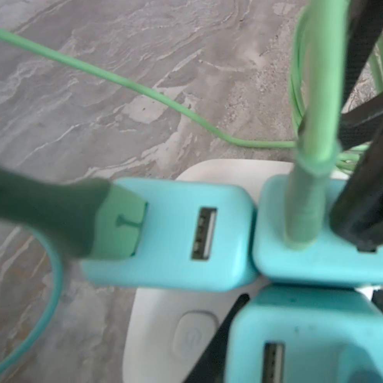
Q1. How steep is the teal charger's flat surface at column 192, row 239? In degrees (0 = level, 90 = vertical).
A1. 2°.

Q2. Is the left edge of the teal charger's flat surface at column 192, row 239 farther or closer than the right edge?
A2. Farther.

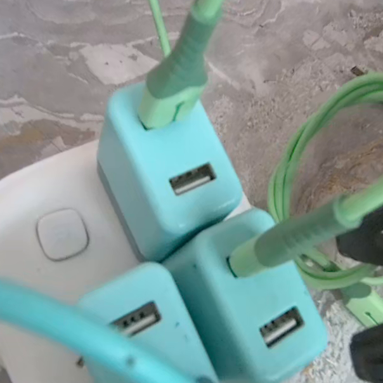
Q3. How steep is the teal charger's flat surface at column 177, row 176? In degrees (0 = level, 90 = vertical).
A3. 4°.

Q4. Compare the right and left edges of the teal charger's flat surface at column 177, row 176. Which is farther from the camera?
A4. Right.

